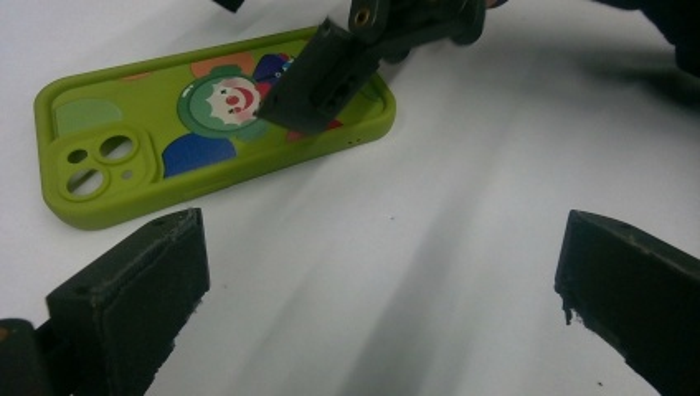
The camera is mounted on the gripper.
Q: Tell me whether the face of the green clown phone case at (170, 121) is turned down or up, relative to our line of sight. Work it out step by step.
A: Normal (right, down, forward): x=0.10, y=-0.50, z=-0.86
Result: up
